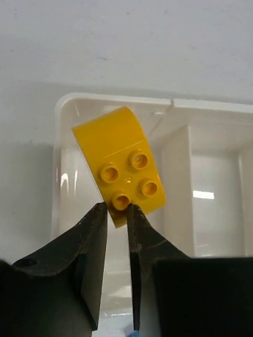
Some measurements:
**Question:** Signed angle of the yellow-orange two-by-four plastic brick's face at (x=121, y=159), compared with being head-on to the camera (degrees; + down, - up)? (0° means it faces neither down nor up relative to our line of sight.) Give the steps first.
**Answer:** Normal (right, down, forward): x=0.10, y=0.03, z=-0.99
Result: 0

